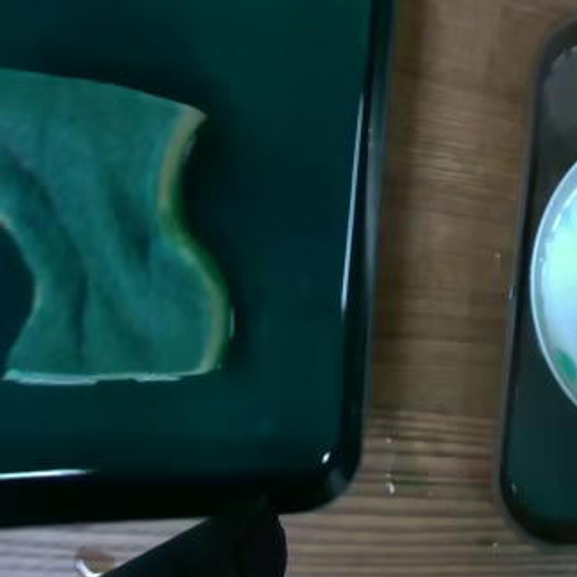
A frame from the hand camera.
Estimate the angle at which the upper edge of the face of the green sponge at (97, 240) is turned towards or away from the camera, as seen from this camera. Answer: 4° away
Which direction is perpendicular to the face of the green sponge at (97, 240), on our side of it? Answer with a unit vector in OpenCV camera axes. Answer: (-0.04, 0.00, -1.00)
